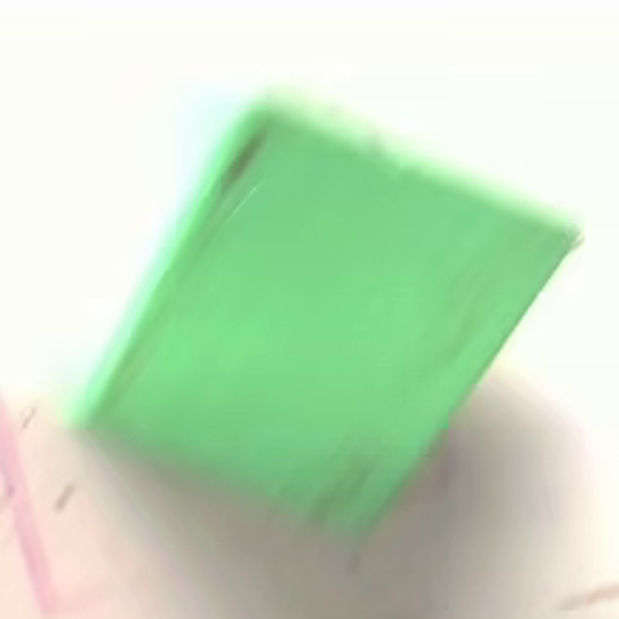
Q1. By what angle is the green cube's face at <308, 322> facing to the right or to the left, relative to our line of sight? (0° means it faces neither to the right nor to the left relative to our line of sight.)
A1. 16° right

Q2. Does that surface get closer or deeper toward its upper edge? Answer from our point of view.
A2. closer

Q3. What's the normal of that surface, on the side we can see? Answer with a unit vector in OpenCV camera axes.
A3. x=0.27, y=0.24, z=-0.93

